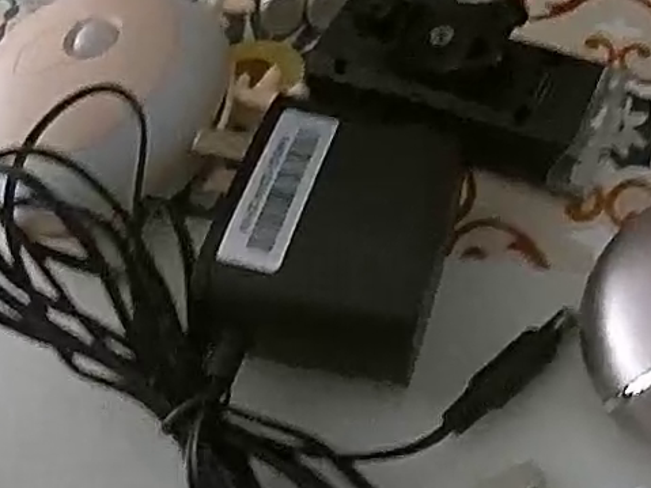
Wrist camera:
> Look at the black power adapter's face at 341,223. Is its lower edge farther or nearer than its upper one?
nearer
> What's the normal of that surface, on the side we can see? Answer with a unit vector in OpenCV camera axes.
[0.00, -0.54, -0.84]
